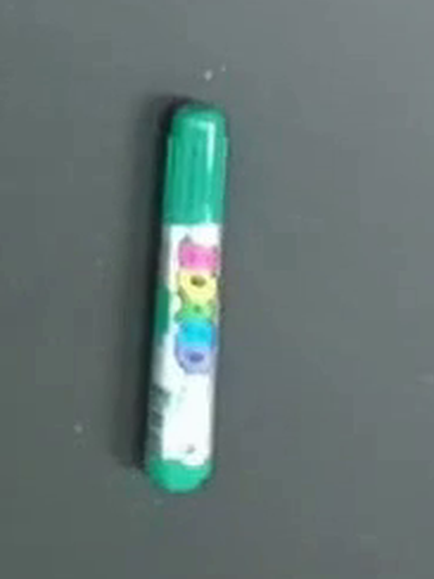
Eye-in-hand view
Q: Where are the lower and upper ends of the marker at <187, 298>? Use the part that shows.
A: <178, 490> and <197, 103>
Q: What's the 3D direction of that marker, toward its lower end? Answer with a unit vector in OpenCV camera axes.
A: x=-0.04, y=0.95, z=0.30
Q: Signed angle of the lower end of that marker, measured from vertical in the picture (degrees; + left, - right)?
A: 3
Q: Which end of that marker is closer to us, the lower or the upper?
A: Upper.
